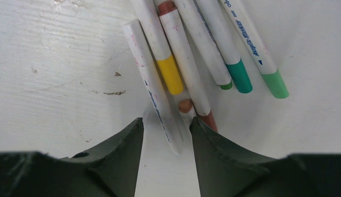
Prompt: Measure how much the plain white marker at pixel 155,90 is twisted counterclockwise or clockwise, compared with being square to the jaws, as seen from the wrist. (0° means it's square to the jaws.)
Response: counterclockwise by 18°

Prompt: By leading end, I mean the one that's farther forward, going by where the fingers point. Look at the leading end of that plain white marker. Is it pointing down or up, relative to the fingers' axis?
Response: up

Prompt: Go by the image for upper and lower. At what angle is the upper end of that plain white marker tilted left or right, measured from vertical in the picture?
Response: left by 21°

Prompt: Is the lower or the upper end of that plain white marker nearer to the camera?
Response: upper

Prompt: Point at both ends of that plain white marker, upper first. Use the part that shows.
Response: 129,22 and 180,154

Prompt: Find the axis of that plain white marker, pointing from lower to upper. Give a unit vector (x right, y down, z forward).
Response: x=-0.29, y=-0.83, z=-0.47

